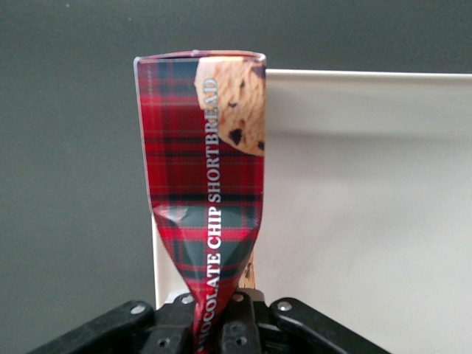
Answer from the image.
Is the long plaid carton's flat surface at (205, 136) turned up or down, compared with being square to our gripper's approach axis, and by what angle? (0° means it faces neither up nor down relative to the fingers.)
6° down
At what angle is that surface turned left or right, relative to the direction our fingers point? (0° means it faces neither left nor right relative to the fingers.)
3° right
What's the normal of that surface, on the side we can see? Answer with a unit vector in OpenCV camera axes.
x=0.05, y=0.26, z=-0.96
